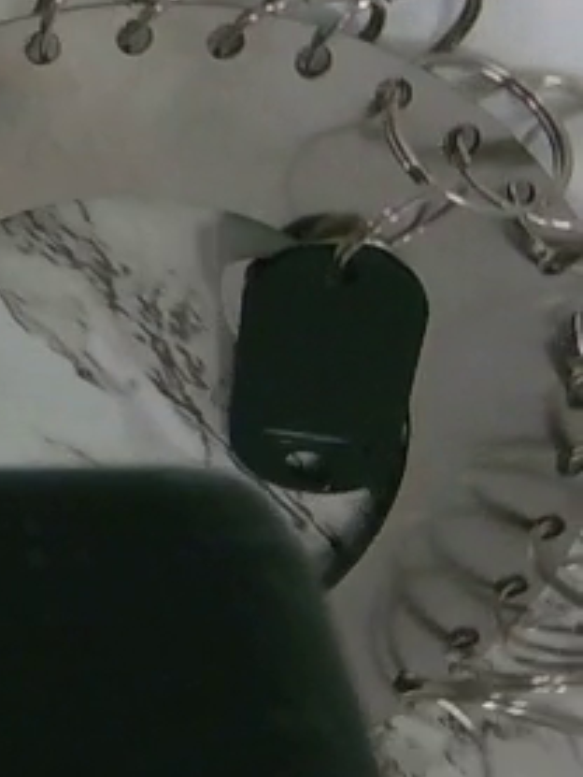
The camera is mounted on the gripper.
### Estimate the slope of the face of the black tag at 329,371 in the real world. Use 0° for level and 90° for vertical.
2°

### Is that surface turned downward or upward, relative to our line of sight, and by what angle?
31° down

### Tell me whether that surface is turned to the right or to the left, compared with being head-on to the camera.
Right

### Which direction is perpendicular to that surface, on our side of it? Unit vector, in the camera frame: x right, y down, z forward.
x=0.23, y=0.51, z=-0.83

